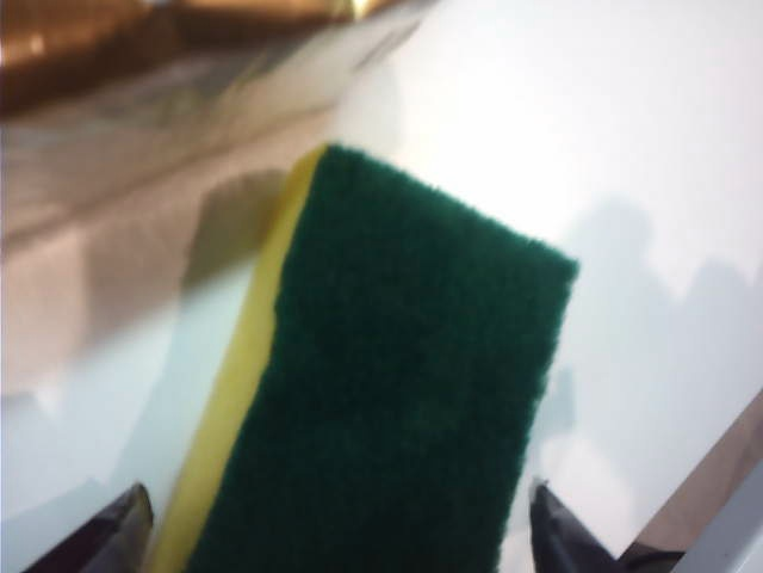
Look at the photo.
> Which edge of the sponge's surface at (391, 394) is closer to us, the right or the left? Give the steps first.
Normal (right, down, forward): x=0.43, y=0.01, z=-0.90
Result: the left edge
